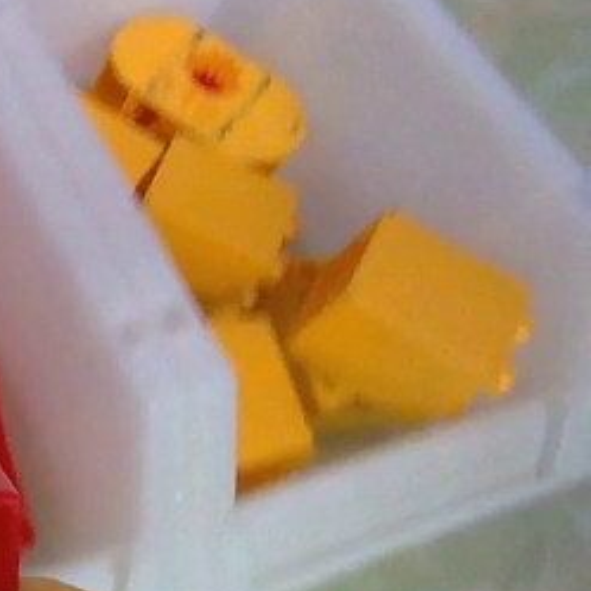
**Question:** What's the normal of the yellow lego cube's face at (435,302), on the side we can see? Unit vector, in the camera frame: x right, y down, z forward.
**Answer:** [0.44, -0.43, -0.79]

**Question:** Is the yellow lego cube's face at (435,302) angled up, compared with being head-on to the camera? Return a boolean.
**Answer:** True

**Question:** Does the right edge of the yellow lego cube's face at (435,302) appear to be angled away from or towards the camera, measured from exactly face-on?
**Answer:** Away

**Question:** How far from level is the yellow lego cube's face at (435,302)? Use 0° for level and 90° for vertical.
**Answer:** 3 degrees

